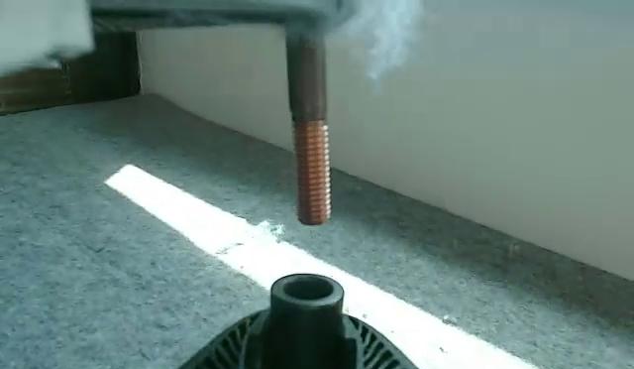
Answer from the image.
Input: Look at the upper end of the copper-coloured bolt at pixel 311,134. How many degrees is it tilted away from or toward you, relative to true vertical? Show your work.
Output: Ends: upper 304,35; lower 316,224
Axis, lower to upper (right, down, forward): (-0.06, -0.98, -0.17)
Up: (0.11, -0.90, -0.42)
Result: 15° away
